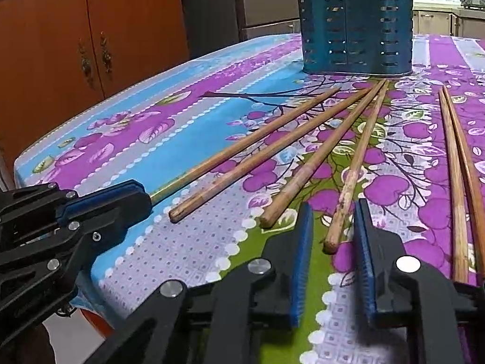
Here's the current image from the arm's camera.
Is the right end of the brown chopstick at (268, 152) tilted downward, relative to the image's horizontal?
no

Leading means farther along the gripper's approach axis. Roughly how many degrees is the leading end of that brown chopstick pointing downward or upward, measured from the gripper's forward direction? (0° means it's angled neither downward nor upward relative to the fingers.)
up by 16°

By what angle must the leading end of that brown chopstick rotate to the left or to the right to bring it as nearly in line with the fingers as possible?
turn it left by 35°

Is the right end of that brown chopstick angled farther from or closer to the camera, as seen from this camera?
farther

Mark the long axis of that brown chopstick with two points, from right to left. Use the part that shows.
(370, 88) and (169, 218)

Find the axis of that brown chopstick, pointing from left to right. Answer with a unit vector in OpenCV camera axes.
x=0.74, y=-0.51, z=0.44

